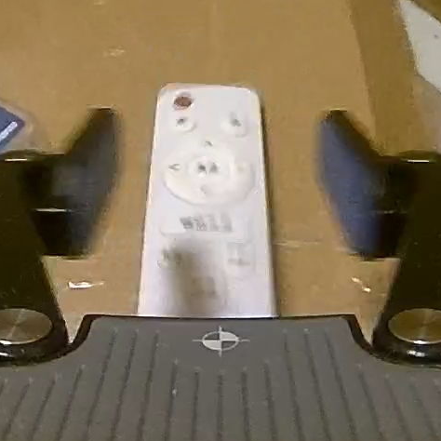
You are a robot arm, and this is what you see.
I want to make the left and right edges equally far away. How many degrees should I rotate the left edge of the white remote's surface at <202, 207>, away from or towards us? Turn it towards us by 9 deg
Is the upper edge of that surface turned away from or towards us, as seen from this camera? Away from us
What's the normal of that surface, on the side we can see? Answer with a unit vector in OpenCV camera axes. (-0.11, -0.58, -0.80)
